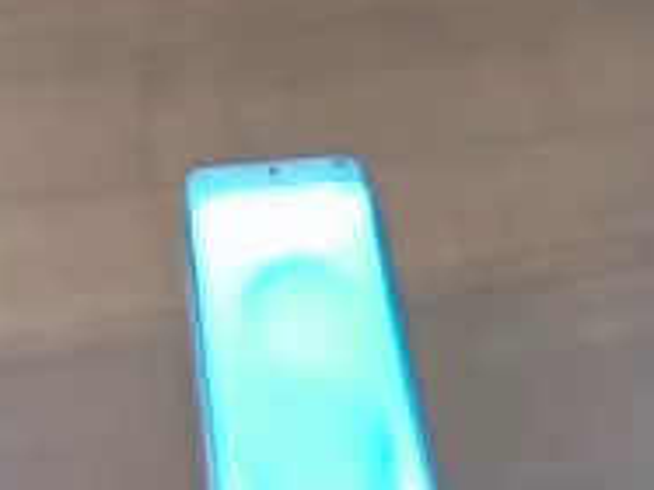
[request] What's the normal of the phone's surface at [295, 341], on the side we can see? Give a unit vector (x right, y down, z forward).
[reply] (0.16, -0.31, -0.94)
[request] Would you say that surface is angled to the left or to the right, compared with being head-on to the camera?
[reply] right
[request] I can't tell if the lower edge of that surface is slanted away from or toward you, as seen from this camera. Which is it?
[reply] toward
